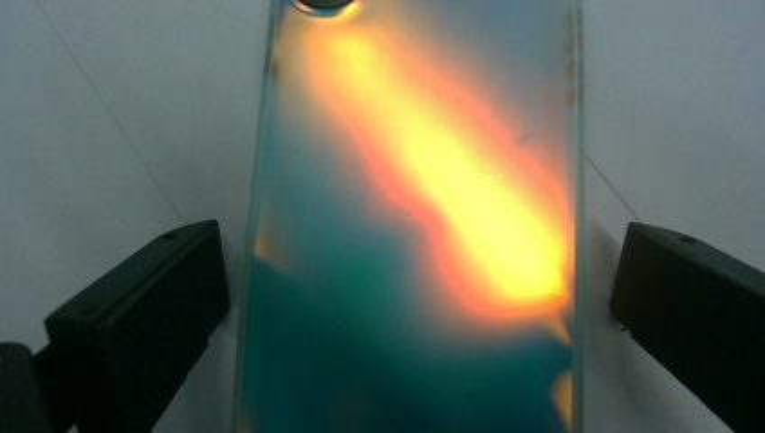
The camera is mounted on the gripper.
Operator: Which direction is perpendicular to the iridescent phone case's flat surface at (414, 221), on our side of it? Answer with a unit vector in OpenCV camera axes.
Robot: [0.00, -0.14, -0.99]
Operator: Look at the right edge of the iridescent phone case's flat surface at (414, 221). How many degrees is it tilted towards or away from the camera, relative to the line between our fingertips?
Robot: Towards the camera by 1°
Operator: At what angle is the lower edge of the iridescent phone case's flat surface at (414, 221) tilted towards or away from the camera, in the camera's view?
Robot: Towards the camera by 7°
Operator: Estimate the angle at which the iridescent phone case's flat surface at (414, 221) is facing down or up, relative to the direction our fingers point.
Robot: Up by 25°
